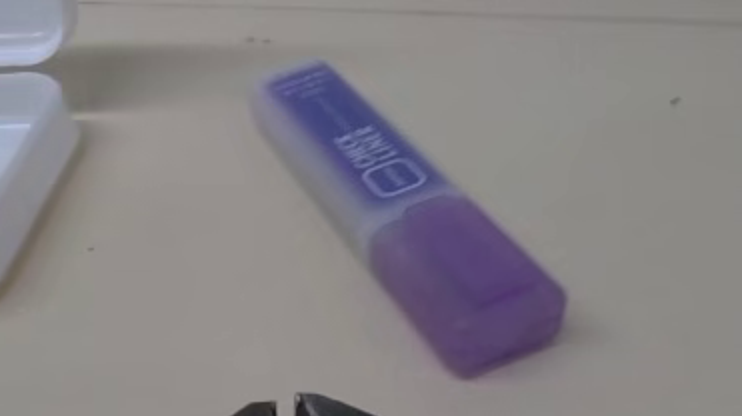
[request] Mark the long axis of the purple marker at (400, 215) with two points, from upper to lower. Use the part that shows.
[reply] (277, 68) and (523, 365)
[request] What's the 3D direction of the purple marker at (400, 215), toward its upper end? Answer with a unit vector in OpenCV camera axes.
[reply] [-0.45, -0.56, 0.69]
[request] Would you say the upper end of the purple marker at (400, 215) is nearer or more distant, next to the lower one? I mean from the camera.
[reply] more distant
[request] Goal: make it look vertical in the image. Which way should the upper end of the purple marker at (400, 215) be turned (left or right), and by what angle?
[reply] turn it 40° right
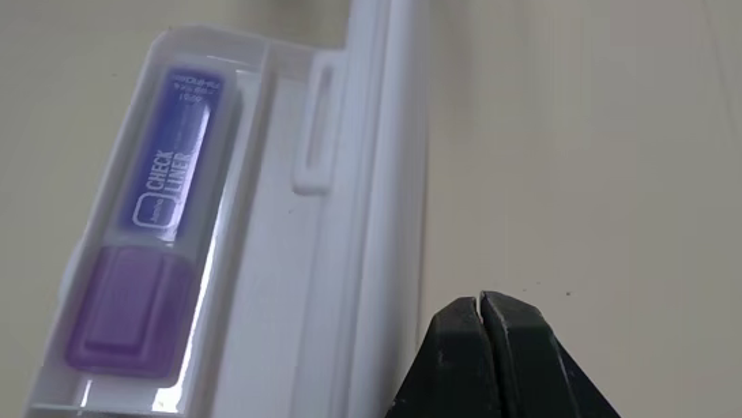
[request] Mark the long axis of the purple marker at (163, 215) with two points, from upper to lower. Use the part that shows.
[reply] (206, 57) and (121, 376)
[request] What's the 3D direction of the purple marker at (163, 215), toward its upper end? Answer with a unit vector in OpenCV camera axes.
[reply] [0.09, -0.88, 0.47]
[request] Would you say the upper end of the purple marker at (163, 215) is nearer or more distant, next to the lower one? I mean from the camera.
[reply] more distant
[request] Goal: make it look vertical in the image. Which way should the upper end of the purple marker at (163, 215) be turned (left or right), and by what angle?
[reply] turn it 15° left
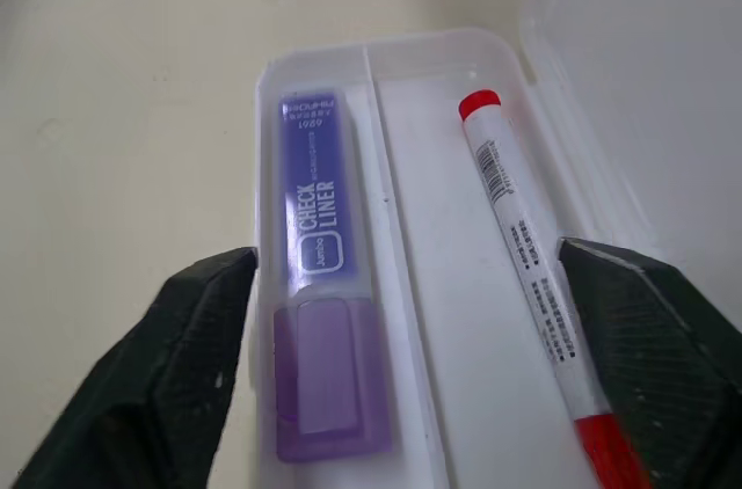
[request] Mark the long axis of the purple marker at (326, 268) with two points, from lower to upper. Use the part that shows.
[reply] (337, 458) and (316, 93)
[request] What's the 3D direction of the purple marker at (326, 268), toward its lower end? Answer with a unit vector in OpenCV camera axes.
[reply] [0.10, 0.91, -0.41]
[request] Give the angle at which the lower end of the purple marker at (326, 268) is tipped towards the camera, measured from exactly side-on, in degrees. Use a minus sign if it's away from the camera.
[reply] 25
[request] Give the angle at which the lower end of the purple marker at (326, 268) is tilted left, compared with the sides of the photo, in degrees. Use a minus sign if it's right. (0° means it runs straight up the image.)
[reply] -3
